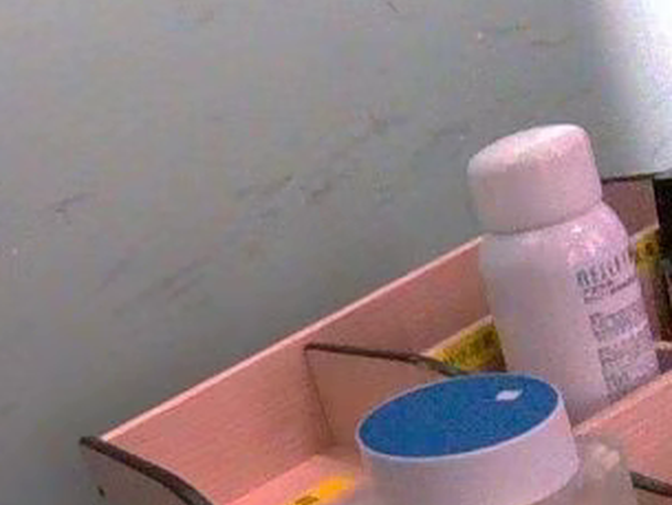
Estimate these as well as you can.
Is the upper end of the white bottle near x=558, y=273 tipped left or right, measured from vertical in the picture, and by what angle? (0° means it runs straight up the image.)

17 degrees left

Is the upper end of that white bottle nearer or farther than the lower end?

nearer

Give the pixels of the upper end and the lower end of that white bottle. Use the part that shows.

x=515, y=134 and x=601, y=416

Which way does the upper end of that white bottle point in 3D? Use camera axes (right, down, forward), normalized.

x=-0.32, y=-0.94, z=-0.13

